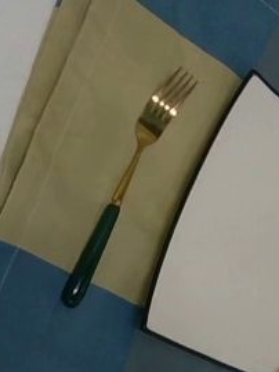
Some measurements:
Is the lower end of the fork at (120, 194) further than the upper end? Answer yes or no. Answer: No.
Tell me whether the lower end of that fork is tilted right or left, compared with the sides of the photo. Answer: Left.
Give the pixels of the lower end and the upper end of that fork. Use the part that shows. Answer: (67, 306) and (179, 66)
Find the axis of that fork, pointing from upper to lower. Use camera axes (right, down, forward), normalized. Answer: (-0.40, 0.87, -0.27)
